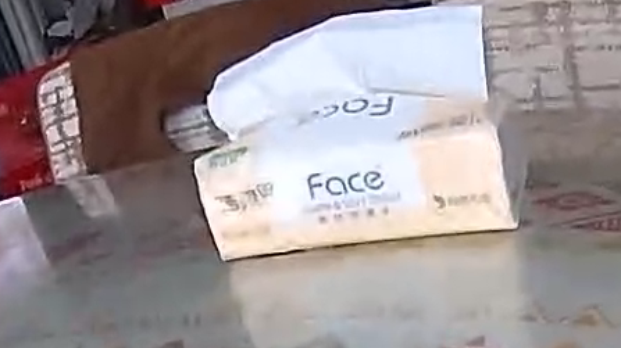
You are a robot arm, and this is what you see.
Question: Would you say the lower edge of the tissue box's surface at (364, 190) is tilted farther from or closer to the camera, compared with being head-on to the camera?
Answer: farther

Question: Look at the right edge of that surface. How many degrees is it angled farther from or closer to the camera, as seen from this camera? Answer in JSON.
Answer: {"direction": "closer", "degrees": 14}

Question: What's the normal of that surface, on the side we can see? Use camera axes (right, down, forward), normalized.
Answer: x=-0.29, y=0.27, z=-0.92

